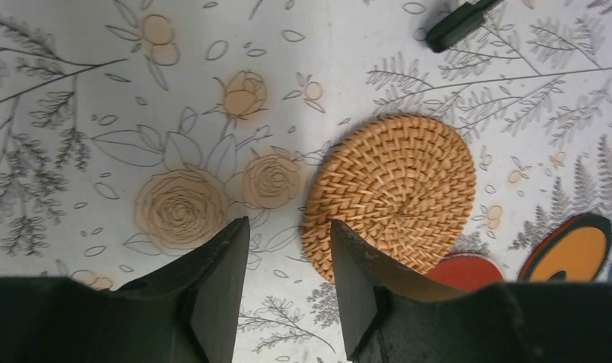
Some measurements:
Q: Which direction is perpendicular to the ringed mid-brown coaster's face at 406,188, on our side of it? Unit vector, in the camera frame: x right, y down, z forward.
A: x=0.31, y=0.31, z=-0.90
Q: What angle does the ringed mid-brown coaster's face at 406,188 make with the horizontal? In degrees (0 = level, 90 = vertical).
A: 1°
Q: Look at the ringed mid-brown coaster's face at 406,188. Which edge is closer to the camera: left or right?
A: Left
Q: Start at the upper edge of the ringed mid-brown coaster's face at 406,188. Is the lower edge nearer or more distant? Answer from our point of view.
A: More distant
